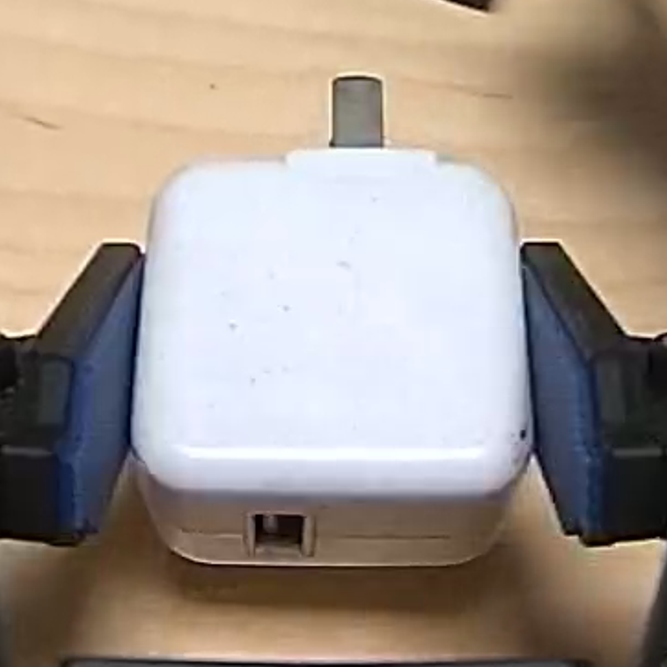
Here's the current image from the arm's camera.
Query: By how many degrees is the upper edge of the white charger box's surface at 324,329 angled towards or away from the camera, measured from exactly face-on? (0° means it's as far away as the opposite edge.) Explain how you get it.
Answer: Normal (right, down, forward): (0.02, -0.52, -0.85)
Result: 32 degrees away
